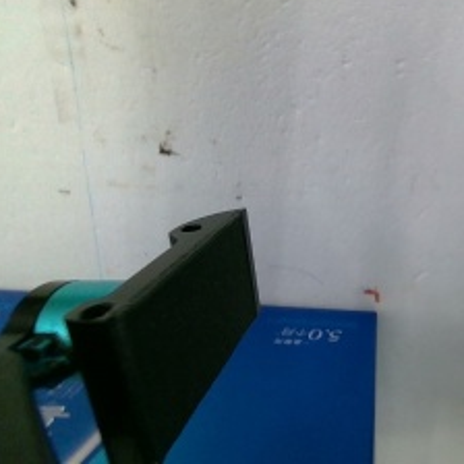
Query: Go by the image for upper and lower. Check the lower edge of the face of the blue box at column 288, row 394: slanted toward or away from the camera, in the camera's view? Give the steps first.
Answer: Normal (right, down, forward): x=-0.01, y=-0.93, z=-0.37
Result: toward
